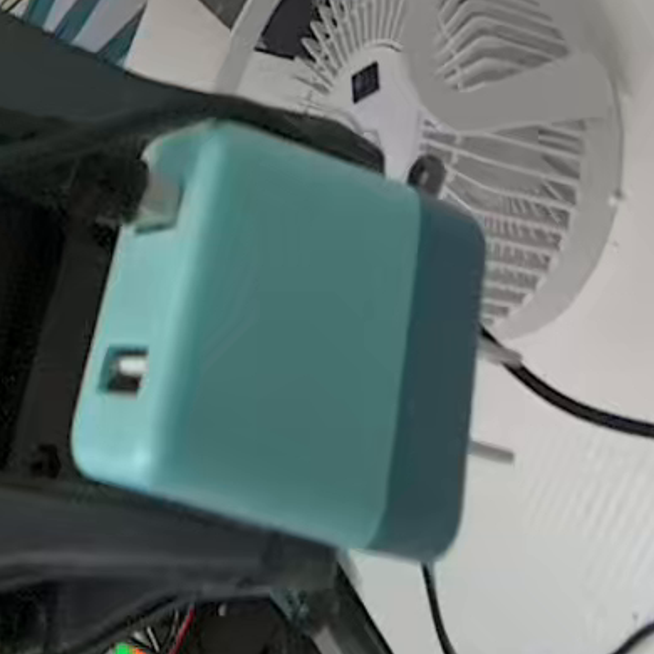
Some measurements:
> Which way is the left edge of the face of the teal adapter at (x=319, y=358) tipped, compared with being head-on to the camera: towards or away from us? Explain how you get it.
Normal (right, down, forward): (0.47, 0.03, -0.88)
Result: towards
